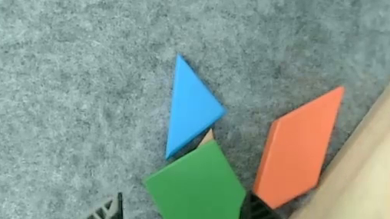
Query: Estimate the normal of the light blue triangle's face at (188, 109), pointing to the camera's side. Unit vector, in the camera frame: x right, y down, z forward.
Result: [0.11, -0.17, -0.98]
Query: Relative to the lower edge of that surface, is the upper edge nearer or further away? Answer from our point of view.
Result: Further away.
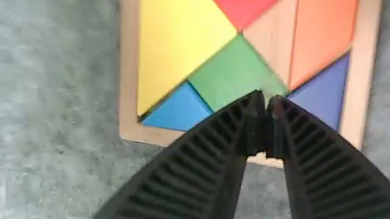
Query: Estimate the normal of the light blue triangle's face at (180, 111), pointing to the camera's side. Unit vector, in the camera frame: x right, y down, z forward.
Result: [-0.41, 0.35, -0.84]
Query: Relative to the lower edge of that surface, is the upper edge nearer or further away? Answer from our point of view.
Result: Nearer.
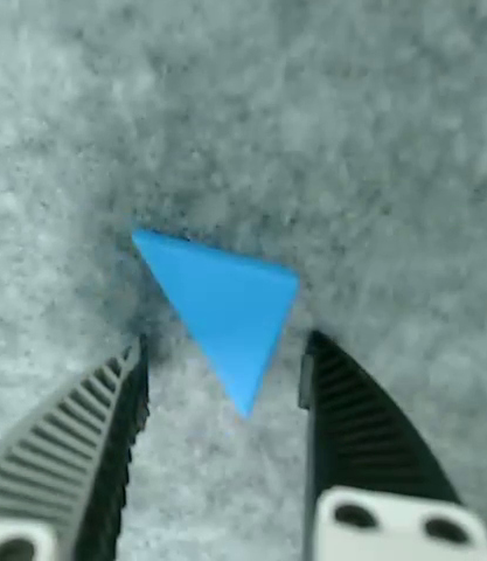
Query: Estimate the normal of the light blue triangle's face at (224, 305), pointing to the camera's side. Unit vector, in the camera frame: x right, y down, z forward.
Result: [-0.02, 0.40, -0.92]
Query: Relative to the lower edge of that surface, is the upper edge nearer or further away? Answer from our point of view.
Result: Nearer.
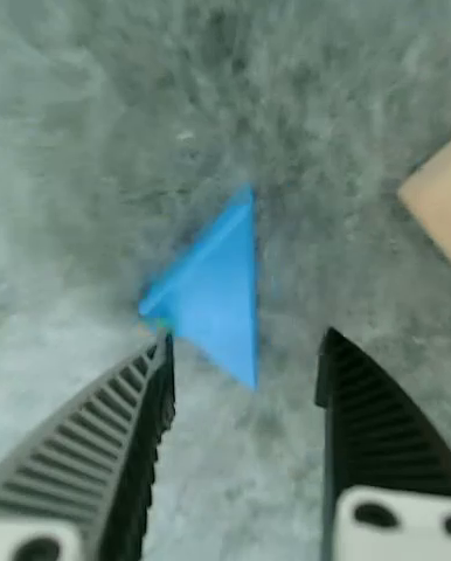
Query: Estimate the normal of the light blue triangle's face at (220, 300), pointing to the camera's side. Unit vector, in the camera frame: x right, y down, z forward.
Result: [0.05, 0.54, -0.84]
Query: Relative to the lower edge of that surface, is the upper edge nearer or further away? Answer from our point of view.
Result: Nearer.
